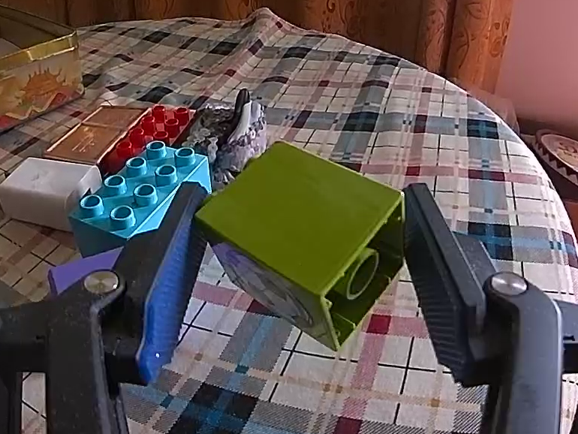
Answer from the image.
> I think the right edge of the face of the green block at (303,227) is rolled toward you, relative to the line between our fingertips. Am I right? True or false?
true
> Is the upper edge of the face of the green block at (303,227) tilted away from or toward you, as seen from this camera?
away
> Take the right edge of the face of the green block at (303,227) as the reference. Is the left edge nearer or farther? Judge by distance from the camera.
farther
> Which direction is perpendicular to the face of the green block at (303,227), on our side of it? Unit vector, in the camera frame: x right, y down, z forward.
[-0.18, -0.61, -0.77]
